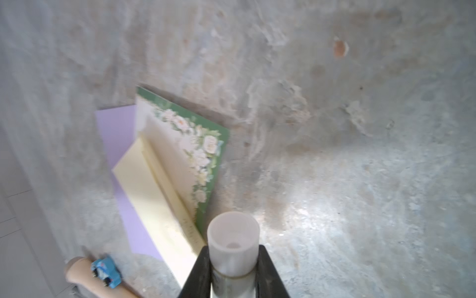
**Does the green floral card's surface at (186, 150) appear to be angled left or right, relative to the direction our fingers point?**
left

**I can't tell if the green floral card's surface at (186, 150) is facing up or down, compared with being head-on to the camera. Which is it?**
down

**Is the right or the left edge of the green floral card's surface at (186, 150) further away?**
left

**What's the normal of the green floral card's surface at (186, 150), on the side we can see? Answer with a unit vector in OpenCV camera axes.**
(-0.45, 0.16, -0.88)

